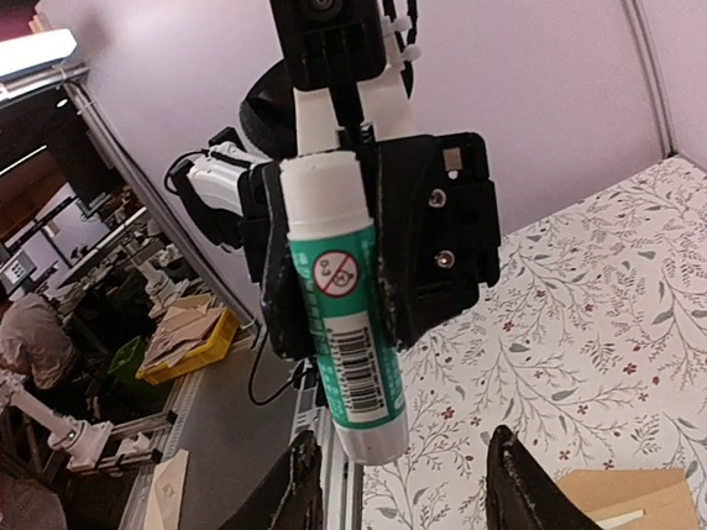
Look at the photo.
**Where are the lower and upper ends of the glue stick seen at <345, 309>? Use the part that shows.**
<381, 464> and <316, 153>

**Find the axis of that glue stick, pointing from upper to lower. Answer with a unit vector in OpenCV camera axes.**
x=0.18, y=0.95, z=0.24

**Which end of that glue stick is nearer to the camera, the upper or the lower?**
Upper.

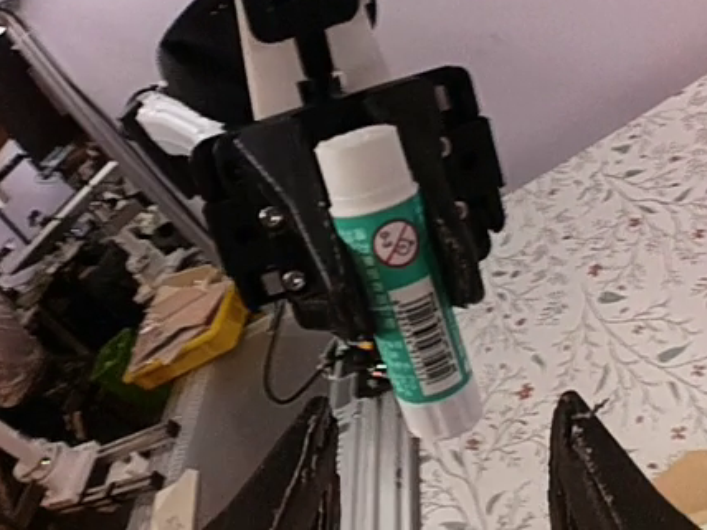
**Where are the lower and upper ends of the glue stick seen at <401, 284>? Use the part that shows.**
<452, 437> and <354, 130>

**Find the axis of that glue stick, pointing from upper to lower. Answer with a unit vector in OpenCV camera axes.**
x=0.29, y=0.89, z=0.34

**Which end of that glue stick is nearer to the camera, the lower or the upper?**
Upper.

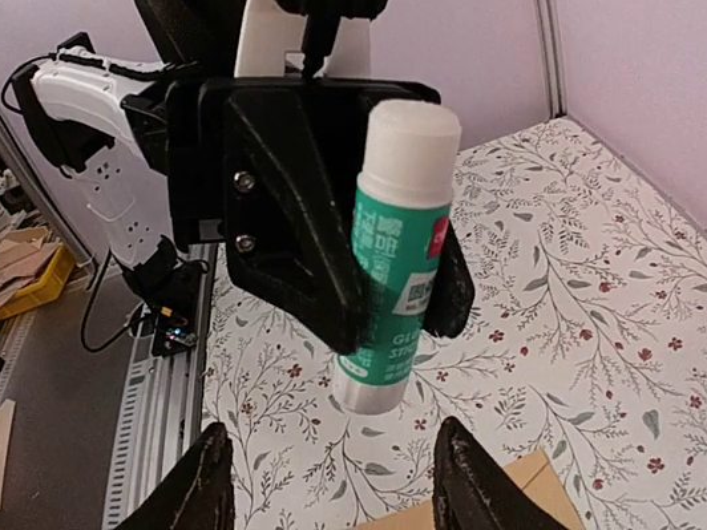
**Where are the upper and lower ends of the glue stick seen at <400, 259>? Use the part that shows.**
<415, 101> and <378, 417>

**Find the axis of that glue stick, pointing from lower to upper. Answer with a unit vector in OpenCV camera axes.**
x=0.06, y=-0.87, z=-0.50

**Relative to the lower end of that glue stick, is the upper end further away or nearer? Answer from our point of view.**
Nearer.

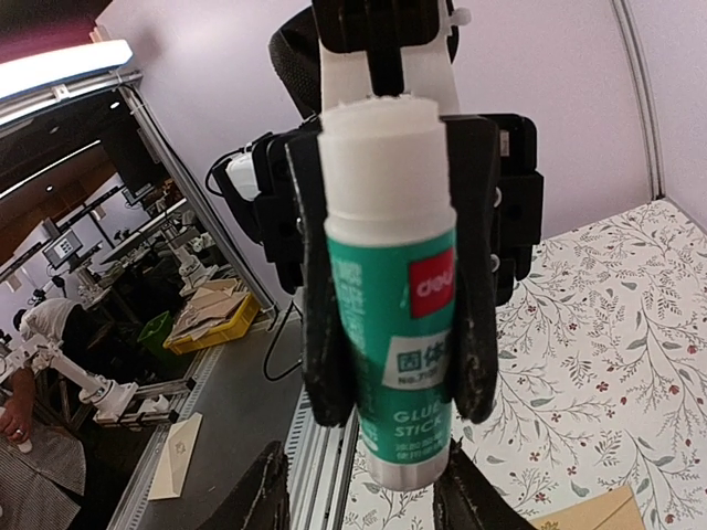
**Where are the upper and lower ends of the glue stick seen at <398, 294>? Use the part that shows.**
<381, 98> and <407, 490>

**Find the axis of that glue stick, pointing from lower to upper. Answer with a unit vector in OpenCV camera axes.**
x=-0.11, y=-0.91, z=-0.40

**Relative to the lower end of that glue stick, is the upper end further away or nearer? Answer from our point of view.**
Nearer.

